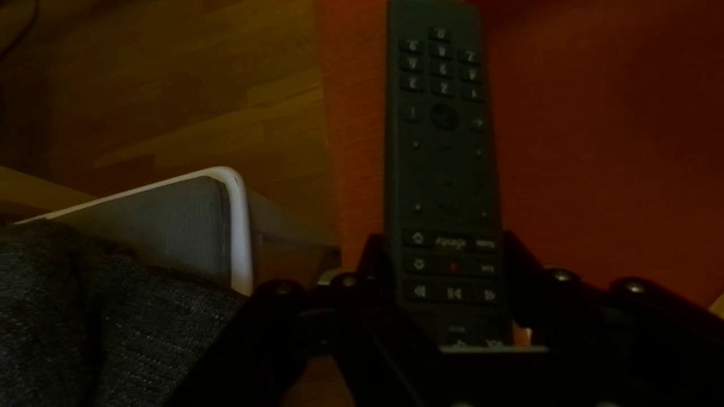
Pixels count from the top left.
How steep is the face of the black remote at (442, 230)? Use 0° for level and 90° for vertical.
29 deg
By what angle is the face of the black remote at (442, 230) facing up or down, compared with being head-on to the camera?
20 deg up
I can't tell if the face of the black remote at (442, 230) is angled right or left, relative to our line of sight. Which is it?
right
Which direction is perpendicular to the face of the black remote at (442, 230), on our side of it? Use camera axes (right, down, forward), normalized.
(0.15, -0.38, -0.91)
